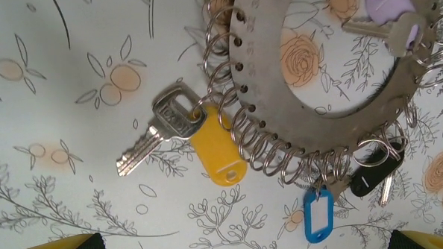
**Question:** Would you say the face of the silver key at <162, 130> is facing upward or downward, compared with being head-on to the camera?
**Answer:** down

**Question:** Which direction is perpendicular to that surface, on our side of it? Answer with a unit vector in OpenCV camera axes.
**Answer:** [0.19, 0.28, -0.94]

